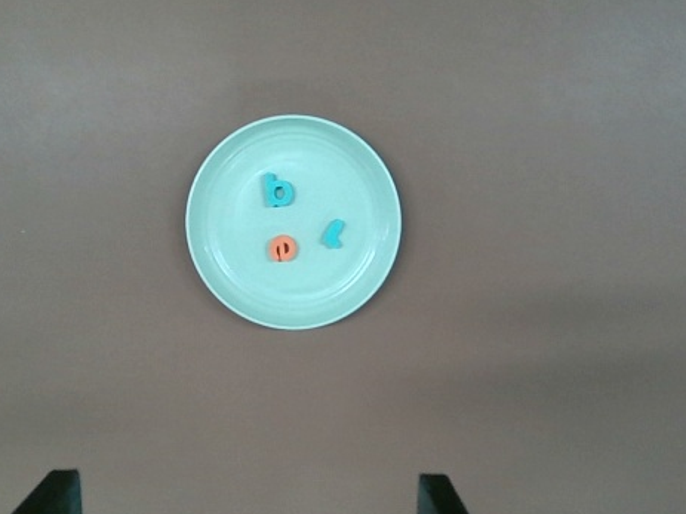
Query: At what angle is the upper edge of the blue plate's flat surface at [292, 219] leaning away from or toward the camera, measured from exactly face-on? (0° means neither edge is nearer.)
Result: 4 degrees toward
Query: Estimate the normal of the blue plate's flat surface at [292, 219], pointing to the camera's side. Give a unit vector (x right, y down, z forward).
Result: x=0.03, y=0.14, z=-0.99
